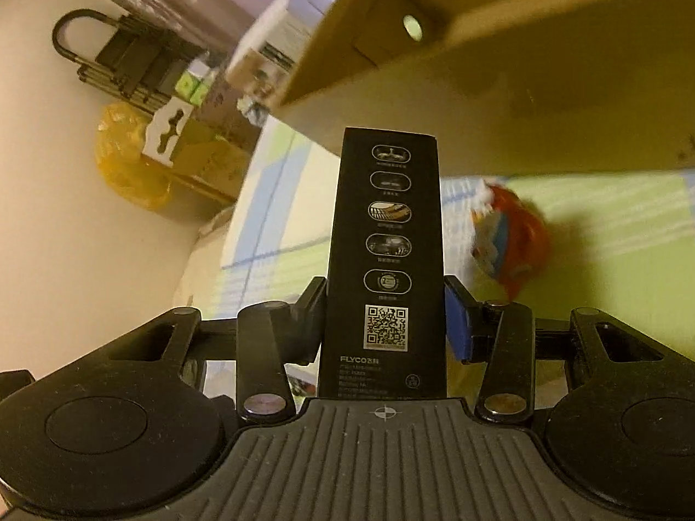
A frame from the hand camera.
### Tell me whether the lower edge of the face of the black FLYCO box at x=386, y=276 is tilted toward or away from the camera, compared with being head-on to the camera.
Toward

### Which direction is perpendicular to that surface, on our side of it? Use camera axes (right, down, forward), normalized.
(0.03, -0.43, -0.90)

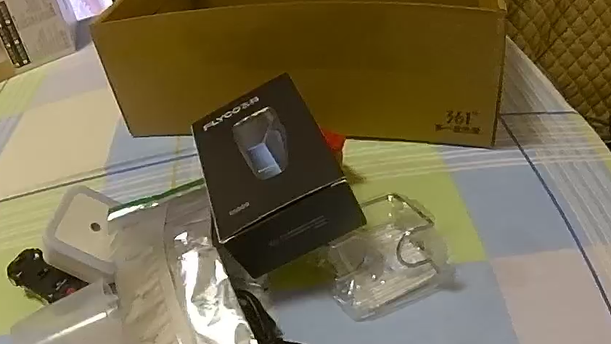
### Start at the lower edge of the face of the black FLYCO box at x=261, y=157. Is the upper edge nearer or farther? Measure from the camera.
Farther

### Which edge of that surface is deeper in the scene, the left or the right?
Left

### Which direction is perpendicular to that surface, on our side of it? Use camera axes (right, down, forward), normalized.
(-0.37, -0.65, -0.67)

